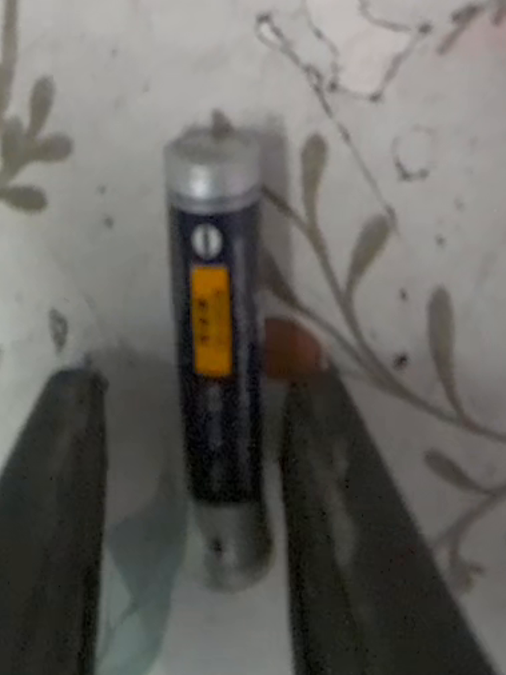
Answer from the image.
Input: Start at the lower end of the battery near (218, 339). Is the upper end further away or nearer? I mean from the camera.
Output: Nearer.
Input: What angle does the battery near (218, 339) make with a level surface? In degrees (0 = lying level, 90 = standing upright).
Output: 2 degrees.
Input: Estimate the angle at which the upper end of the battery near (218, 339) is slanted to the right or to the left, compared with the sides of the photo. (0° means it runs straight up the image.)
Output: 2 degrees to the left.
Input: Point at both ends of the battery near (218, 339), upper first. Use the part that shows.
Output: (210, 129) and (228, 589)
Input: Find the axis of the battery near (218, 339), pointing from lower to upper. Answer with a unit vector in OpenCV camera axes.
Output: x=-0.02, y=-0.83, z=-0.56
